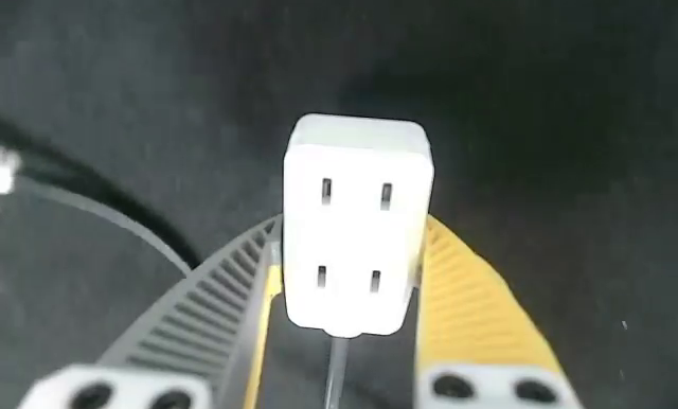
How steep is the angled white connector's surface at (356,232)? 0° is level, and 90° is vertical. 8°
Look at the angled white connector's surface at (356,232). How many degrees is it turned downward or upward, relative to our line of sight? downward by 38°
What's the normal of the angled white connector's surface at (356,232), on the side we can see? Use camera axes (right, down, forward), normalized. x=-0.05, y=0.56, z=-0.82
